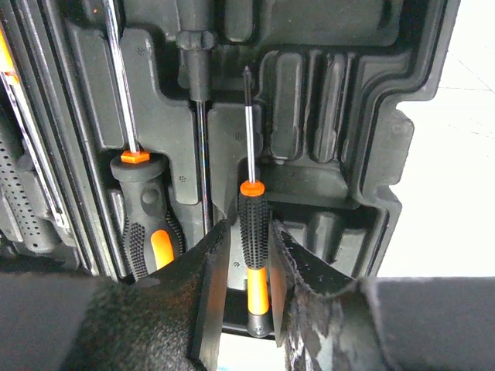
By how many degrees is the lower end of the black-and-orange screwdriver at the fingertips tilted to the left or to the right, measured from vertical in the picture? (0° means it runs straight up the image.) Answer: to the right by 3°
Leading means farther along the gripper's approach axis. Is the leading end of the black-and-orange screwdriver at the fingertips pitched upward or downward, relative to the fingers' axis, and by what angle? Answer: upward by 61°
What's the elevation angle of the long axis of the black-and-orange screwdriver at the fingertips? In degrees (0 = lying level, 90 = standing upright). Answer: 7°
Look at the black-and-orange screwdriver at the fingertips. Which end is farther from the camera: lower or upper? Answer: the lower end
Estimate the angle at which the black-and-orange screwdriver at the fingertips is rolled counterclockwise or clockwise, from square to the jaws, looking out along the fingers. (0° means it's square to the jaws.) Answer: counterclockwise by 3°
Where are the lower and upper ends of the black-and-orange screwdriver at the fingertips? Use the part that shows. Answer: 259,337 and 246,66
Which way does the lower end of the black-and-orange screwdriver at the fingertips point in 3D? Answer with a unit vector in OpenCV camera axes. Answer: x=0.05, y=0.94, z=0.34
